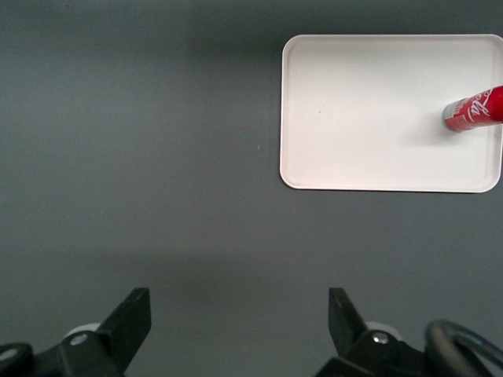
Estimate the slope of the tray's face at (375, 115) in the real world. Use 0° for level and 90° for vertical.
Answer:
0°
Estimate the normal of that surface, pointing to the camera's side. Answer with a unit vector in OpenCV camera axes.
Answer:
(-0.07, 0.06, -1.00)
